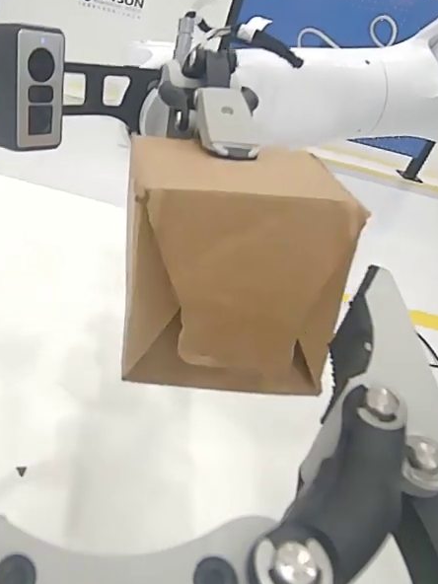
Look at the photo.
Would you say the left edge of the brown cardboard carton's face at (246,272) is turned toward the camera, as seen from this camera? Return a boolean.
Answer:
true
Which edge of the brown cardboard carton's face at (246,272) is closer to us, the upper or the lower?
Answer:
upper
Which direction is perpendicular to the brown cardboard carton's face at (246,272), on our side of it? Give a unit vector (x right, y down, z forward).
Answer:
[0.11, 0.48, -0.87]
